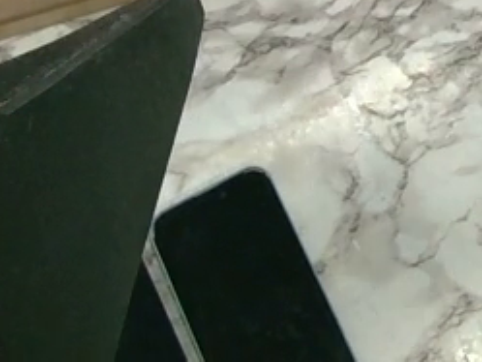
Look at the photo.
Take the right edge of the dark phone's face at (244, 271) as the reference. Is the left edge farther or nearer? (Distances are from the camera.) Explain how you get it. Normal (right, down, forward): x=0.21, y=-0.13, z=-0.97
Result: Nearer.
